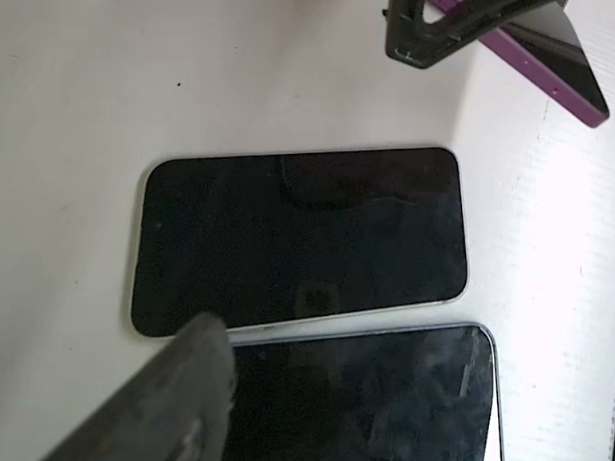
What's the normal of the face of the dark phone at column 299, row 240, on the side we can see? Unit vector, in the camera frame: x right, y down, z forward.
x=-0.03, y=-0.11, z=-0.99
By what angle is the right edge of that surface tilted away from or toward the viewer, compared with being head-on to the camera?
2 deg toward
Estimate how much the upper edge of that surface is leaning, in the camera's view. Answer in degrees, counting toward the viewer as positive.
-5
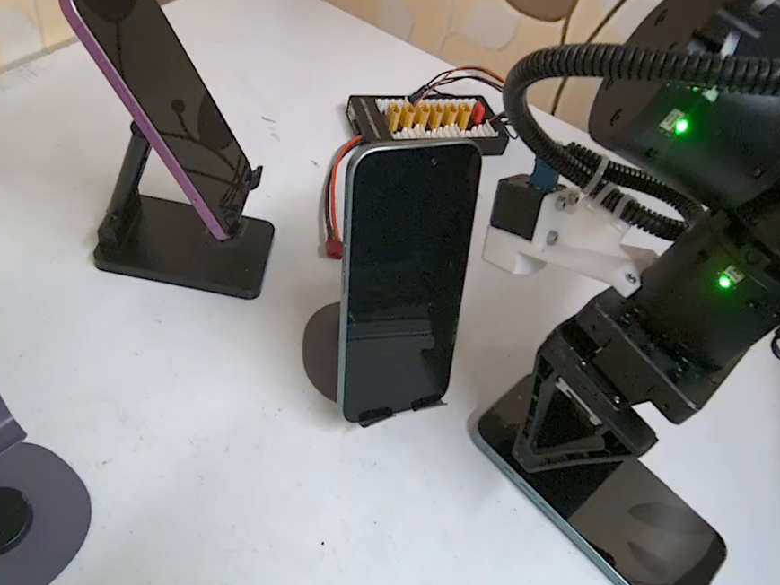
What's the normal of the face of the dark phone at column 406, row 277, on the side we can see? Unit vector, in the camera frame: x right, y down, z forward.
x=0.43, y=0.44, z=-0.79
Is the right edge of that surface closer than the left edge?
No
